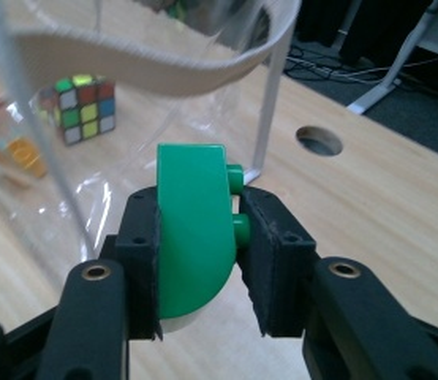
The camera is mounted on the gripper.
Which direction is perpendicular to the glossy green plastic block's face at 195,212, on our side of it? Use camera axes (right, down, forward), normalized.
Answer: (0.17, -0.49, -0.86)
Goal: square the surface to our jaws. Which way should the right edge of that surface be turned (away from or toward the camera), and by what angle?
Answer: turn it toward the camera by 3°
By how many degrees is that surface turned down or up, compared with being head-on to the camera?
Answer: up by 26°
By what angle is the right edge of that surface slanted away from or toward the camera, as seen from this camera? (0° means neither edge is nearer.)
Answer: away from the camera by 7°
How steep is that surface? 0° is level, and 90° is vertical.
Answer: 13°
